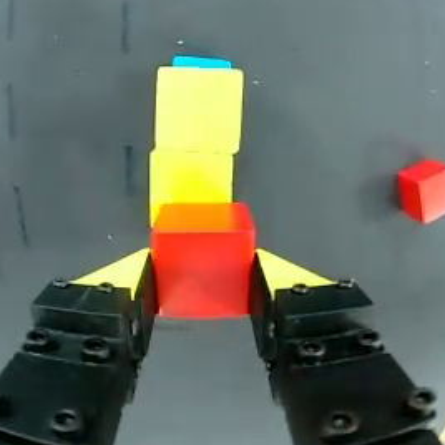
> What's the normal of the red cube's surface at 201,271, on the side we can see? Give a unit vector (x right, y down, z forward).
(0.06, 0.35, -0.94)
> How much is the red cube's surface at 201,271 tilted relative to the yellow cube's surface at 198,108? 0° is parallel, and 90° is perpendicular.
1°
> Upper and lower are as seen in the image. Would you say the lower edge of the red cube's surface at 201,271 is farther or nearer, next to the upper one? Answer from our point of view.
farther
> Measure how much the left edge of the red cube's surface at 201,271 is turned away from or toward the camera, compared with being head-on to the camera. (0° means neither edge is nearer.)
0°
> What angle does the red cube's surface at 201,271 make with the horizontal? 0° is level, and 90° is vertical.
1°
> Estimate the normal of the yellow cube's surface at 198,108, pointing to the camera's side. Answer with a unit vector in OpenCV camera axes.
(0.04, 0.36, -0.93)
